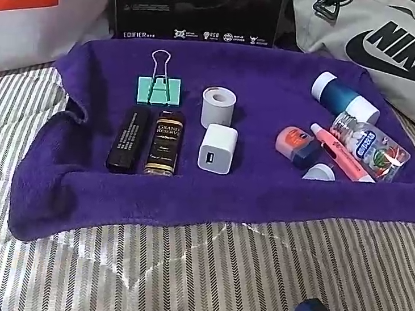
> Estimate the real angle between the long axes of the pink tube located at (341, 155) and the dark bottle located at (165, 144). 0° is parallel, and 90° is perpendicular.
31°
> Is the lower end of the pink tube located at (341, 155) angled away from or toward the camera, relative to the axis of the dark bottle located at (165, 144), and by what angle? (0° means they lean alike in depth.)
Away from the camera by 22°
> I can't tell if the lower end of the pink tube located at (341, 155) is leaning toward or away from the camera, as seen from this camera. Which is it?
Toward the camera
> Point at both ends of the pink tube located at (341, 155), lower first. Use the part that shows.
(367, 186) and (314, 125)
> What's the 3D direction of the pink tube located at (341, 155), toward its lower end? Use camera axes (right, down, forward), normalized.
[0.46, 0.67, -0.58]
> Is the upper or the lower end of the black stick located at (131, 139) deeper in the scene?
The upper end
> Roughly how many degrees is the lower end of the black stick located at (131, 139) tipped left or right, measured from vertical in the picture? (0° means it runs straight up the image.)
Left by 24°
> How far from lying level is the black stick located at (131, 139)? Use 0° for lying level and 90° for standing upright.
1°
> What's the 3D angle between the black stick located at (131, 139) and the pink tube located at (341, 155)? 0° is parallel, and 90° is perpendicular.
36°
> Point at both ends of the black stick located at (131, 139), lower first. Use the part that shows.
(116, 174) and (146, 105)
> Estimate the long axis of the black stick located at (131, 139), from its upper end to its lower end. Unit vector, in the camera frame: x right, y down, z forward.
[-0.14, 0.68, -0.72]
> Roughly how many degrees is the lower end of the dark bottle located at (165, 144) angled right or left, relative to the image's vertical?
Left by 12°
